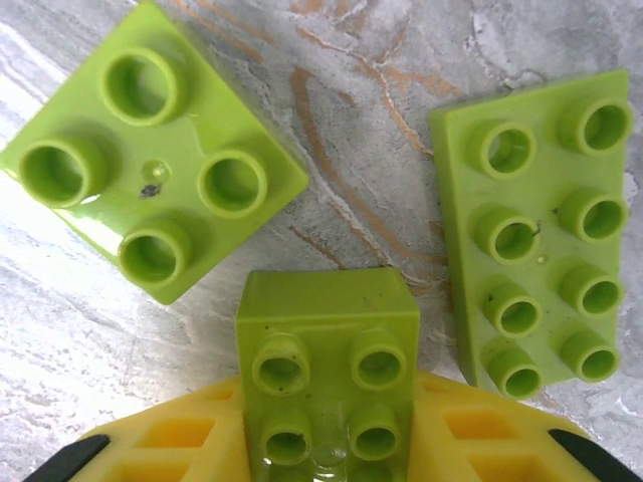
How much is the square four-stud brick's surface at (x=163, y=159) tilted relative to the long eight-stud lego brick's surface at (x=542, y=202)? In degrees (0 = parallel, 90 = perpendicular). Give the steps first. Normal (right, down, forward): x=0.07, y=0.31, z=-0.95
Other normal: x=0.03, y=0.34, z=-0.94
Result: 3 deg
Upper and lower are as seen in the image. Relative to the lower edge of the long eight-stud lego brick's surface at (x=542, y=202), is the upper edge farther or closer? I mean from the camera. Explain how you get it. Normal (right, down, forward): x=0.03, y=0.34, z=-0.94
Result: closer
